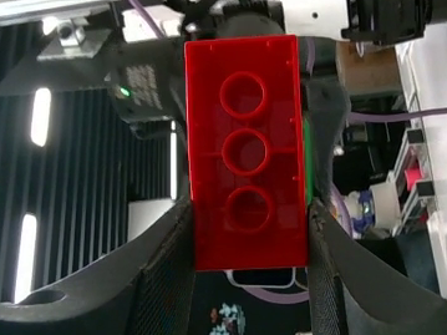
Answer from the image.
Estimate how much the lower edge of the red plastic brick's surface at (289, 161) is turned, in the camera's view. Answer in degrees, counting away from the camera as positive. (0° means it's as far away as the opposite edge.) 3
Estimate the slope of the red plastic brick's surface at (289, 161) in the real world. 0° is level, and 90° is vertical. 89 degrees.
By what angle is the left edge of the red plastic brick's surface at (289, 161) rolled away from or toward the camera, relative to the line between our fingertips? Away by 4 degrees.
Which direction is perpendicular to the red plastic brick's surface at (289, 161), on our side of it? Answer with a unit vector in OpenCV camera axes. x=-0.17, y=0.06, z=-0.98
